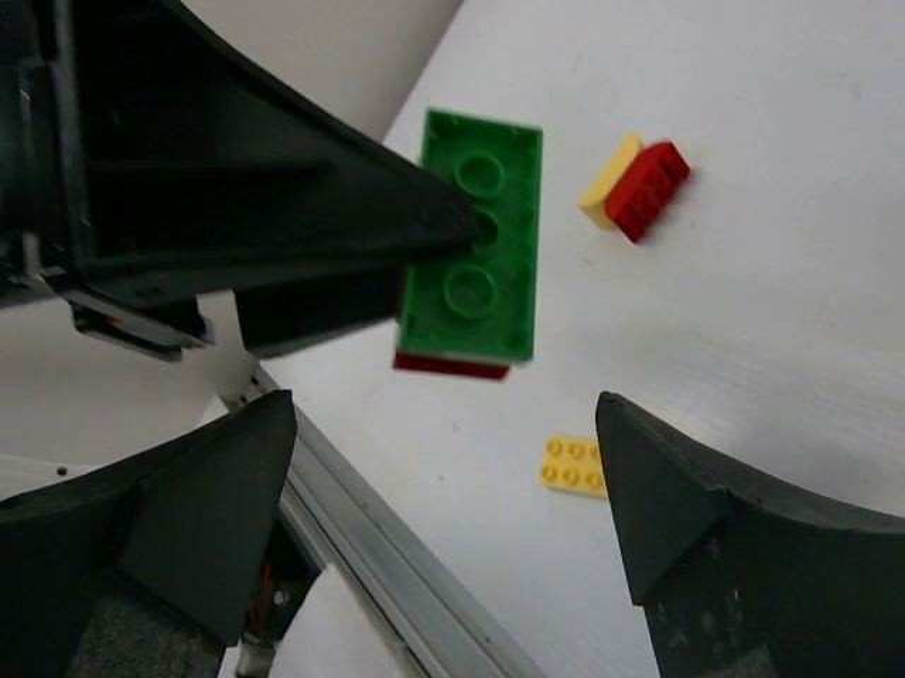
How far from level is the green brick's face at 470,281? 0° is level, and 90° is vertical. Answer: 51°
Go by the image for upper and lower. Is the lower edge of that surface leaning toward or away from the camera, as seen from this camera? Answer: toward
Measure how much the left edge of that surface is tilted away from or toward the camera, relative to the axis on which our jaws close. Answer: 7° toward
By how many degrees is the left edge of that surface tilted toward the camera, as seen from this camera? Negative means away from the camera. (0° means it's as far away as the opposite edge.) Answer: 7
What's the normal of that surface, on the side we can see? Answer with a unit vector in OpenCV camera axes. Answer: x=0.08, y=-0.21, z=-0.97
